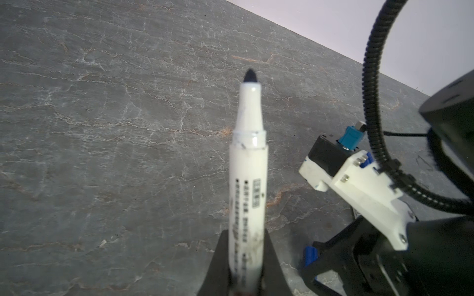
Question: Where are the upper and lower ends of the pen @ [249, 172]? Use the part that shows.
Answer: [250, 69] and [249, 294]

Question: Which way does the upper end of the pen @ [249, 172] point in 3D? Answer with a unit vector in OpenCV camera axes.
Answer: [-0.01, -0.99, -0.15]

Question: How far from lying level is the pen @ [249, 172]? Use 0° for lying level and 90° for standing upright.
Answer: 34 deg

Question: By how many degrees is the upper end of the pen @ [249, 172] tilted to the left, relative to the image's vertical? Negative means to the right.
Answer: 0

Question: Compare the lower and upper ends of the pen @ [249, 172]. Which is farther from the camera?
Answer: lower

